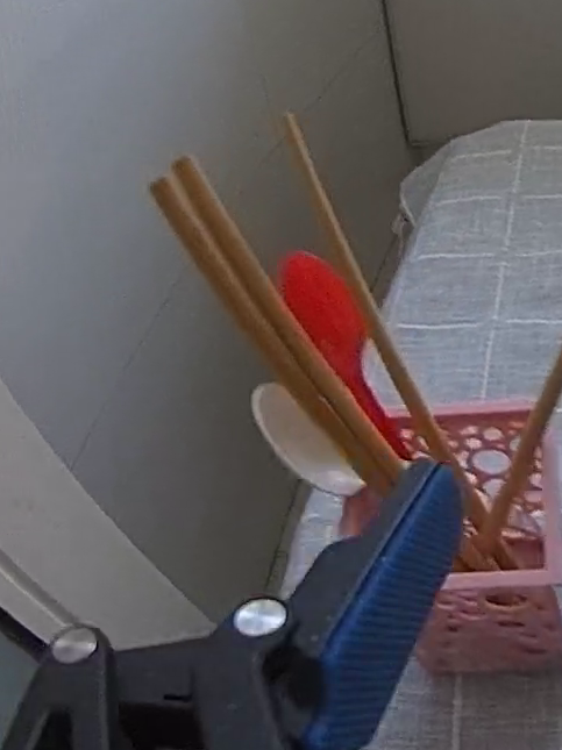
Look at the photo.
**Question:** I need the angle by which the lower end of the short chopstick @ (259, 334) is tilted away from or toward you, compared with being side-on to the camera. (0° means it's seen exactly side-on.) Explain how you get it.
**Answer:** Ends: lower (375, 480); upper (158, 178)
Axis, upper to lower (right, down, forward): x=0.62, y=0.77, z=0.15
Result: 6 degrees away

